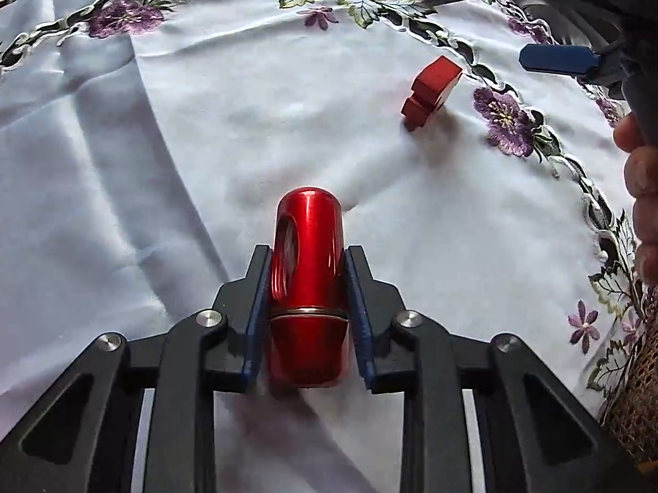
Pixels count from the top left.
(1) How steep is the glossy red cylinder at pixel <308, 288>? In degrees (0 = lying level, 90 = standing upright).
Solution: 8°
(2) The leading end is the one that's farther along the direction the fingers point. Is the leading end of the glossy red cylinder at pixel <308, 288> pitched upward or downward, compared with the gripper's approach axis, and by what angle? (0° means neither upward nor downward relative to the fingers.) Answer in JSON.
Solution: {"direction": "up", "degrees": 34}
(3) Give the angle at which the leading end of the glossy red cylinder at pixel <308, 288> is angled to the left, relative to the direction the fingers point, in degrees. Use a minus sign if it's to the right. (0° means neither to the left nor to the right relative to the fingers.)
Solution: 2
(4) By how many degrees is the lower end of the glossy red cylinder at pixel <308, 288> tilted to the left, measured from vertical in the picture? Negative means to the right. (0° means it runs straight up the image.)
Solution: -2
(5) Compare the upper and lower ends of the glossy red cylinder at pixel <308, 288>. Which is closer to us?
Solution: the lower end
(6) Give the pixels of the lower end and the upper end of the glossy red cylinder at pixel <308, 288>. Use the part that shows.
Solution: <313, 387> and <304, 187>
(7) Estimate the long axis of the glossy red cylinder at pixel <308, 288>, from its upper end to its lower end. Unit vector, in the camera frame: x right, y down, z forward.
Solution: x=0.07, y=0.89, z=-0.45
